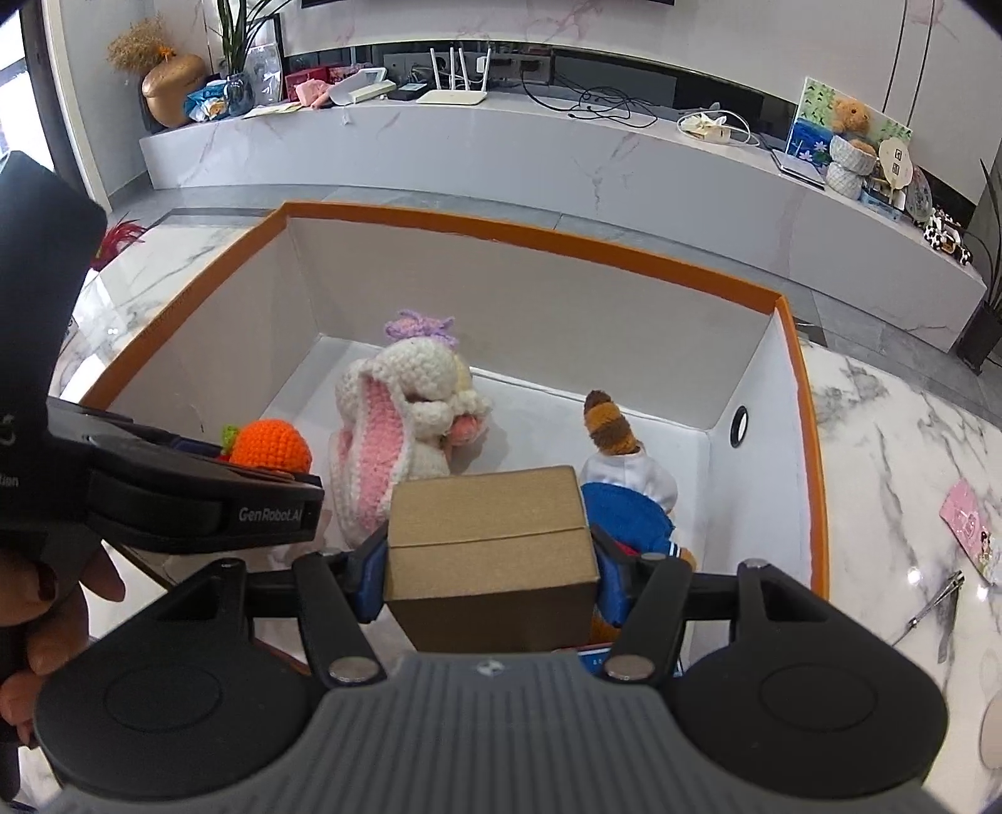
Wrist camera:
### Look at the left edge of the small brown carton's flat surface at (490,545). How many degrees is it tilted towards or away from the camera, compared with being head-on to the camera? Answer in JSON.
{"direction": "away", "degrees": 8}

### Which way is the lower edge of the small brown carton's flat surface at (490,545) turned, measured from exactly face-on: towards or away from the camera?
Towards

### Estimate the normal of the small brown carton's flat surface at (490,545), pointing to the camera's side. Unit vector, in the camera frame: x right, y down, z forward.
[-0.10, -0.70, -0.71]

